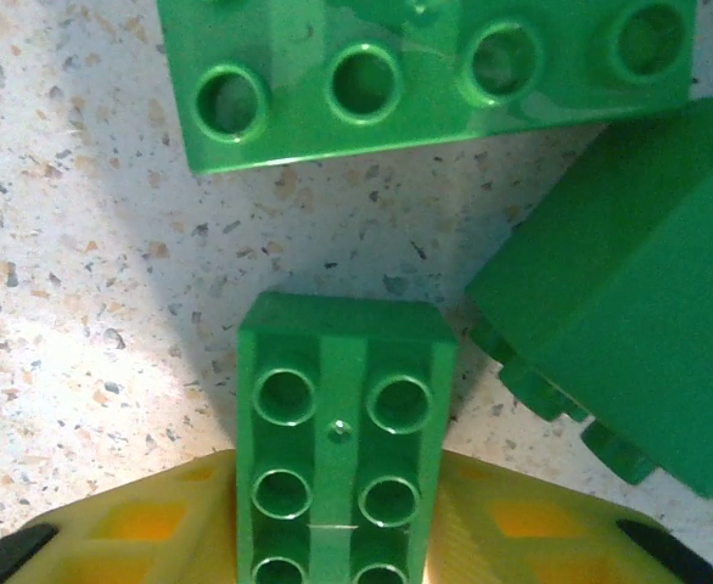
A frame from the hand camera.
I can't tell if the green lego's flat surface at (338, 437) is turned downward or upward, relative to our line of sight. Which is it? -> down
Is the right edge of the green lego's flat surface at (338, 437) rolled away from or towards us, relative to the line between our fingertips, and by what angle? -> 3 degrees towards
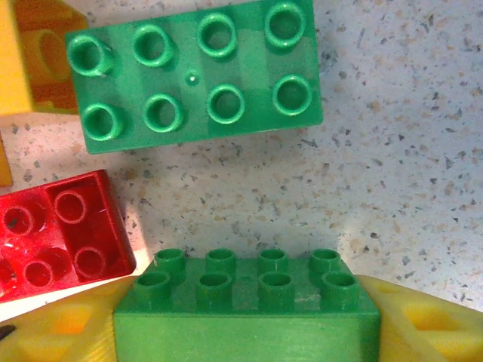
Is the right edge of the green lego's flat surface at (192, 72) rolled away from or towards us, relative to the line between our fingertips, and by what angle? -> 2 degrees towards
